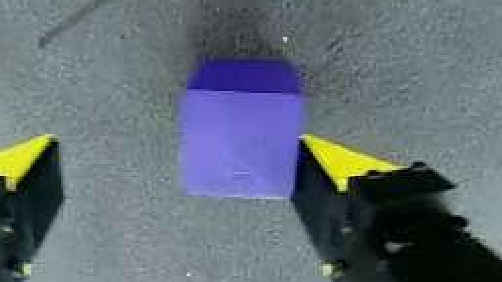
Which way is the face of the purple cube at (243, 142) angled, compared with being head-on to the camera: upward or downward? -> down
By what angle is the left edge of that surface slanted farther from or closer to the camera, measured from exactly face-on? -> farther by 2 degrees
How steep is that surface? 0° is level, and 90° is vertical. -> 2 degrees
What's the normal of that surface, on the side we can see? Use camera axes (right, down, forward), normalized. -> [-0.01, 0.40, -0.92]
